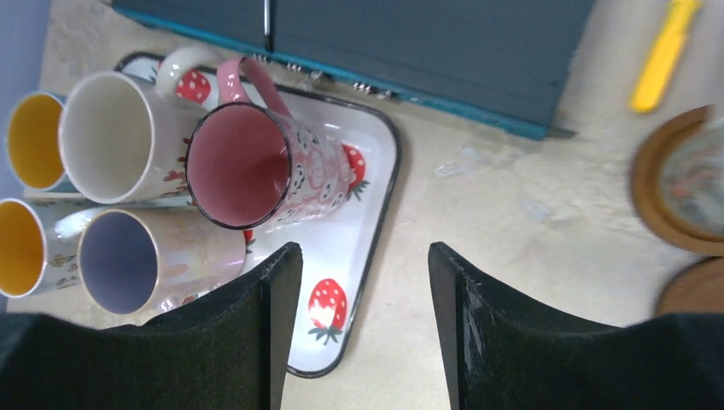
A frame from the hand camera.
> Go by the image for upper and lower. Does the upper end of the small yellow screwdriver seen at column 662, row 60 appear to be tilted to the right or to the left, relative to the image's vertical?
Right
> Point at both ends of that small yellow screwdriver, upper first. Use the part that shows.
column 689, row 0 and column 640, row 112
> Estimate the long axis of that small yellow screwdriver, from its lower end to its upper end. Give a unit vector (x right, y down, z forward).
x=0.31, y=-0.94, z=-0.14
